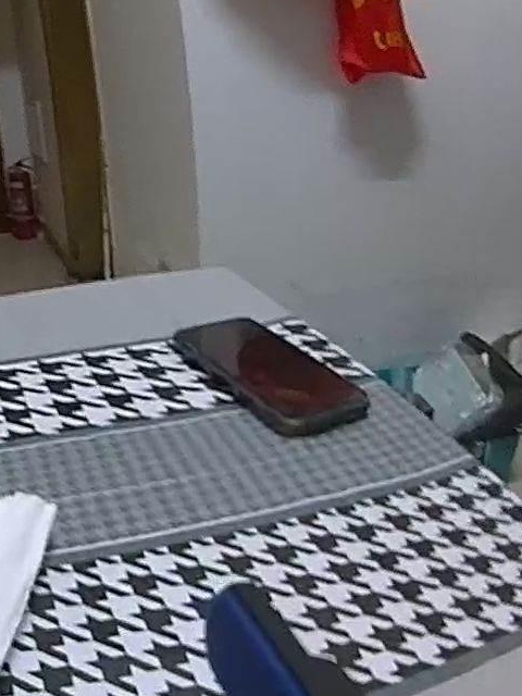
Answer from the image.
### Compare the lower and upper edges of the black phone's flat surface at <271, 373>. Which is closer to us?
lower

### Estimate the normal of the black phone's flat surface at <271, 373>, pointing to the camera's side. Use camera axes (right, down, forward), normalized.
(0.04, -0.91, -0.42)

